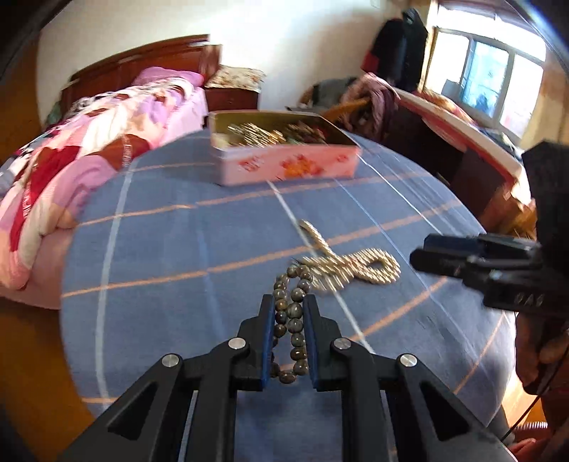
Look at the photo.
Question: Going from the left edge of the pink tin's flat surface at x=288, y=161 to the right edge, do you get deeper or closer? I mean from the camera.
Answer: Deeper

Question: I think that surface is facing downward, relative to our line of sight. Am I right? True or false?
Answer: True

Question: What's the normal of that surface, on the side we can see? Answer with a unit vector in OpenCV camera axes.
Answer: [0.34, 0.67, -0.67]

